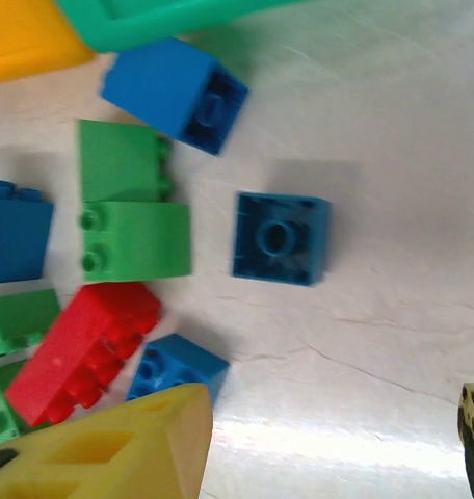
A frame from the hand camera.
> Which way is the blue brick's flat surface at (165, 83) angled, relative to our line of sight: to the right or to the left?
Left.
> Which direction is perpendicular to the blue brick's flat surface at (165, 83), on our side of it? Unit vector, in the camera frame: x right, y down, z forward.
(-0.43, 0.02, -0.90)
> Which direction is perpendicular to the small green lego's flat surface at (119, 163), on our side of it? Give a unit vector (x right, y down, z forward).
(0.33, 0.01, -0.94)
